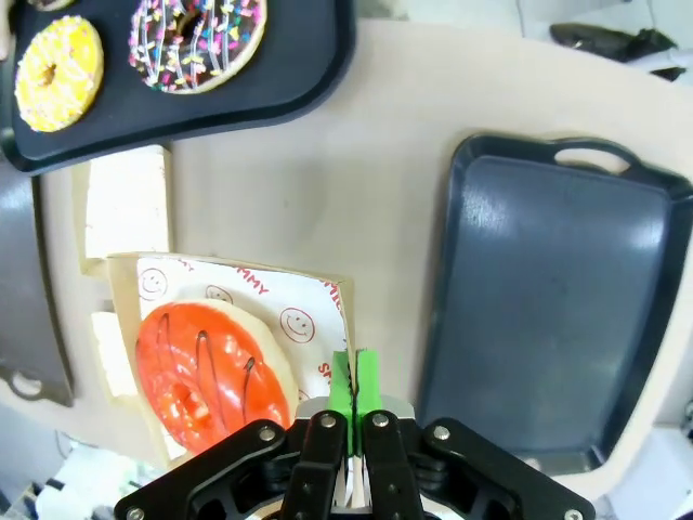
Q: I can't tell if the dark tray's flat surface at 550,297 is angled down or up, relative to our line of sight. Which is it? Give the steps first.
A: Normal (right, down, forward): [-0.10, 0.28, -0.95]
Result: down
